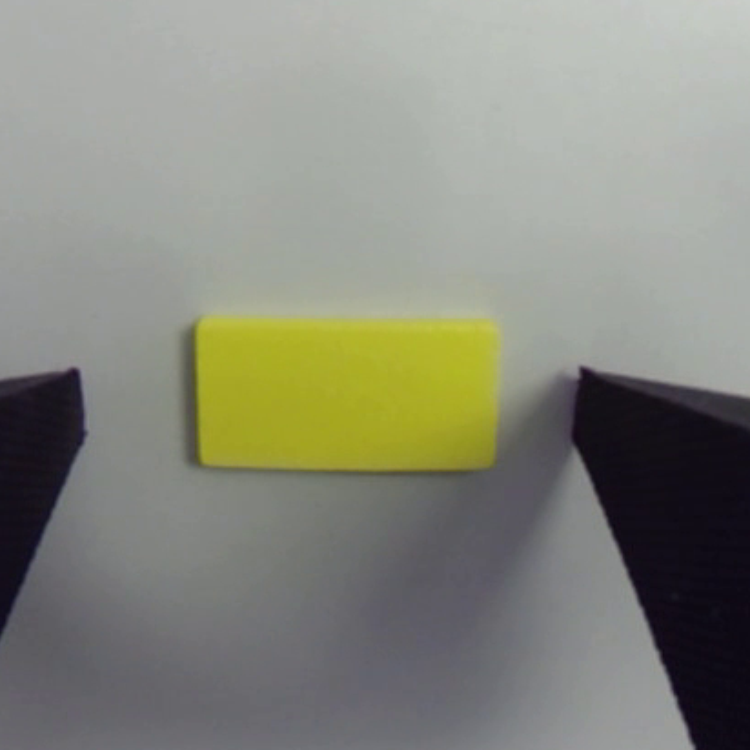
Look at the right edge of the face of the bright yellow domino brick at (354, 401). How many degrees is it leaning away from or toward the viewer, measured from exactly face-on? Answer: Away by 1°
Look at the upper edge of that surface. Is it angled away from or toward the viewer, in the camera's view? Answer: Toward
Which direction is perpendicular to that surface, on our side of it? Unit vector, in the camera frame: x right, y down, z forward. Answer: (0.03, 0.25, -0.97)
